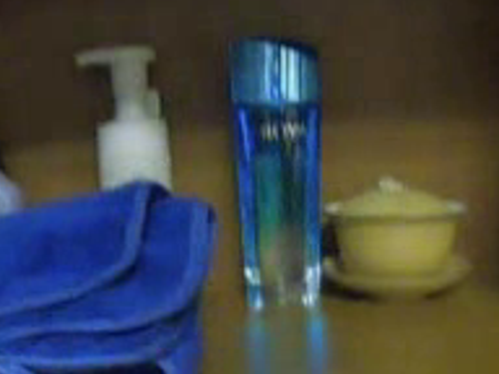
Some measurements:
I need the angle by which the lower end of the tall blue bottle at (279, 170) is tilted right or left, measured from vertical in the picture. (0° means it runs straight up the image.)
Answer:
2 degrees right
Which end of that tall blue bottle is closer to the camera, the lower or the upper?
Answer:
Upper
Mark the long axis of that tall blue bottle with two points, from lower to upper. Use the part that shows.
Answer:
(284, 303) and (275, 37)
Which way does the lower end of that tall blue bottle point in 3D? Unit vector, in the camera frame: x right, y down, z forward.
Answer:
x=0.05, y=0.98, z=0.20
